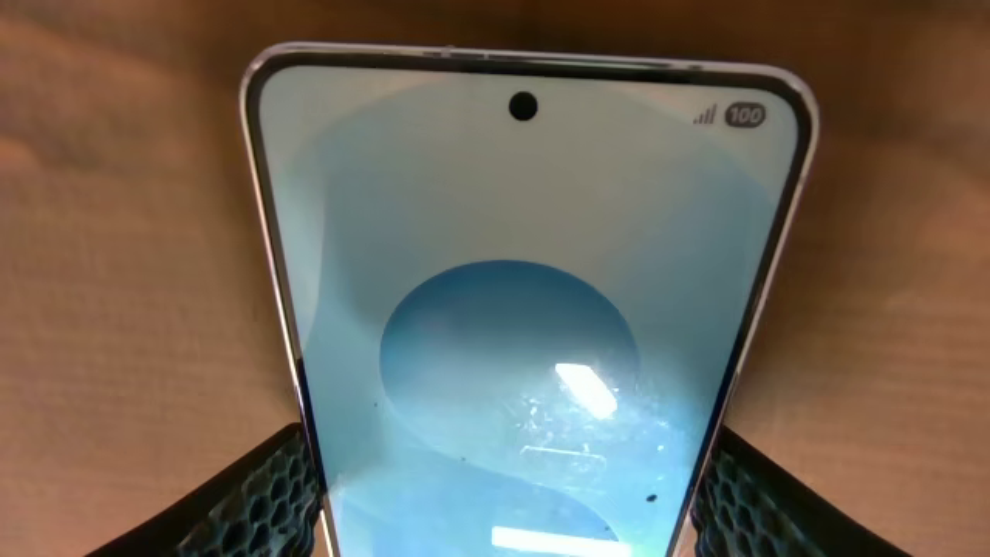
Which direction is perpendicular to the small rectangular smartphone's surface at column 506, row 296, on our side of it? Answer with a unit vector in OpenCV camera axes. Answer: (-0.07, 0.45, -0.89)
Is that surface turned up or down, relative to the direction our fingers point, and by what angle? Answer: Down by 1 degree
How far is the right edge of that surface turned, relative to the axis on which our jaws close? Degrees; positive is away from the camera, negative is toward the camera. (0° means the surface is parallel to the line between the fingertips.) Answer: -3
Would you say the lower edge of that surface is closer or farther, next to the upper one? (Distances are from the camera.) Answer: Farther
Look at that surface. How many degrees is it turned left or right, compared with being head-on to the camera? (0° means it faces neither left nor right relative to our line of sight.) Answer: Left by 3 degrees
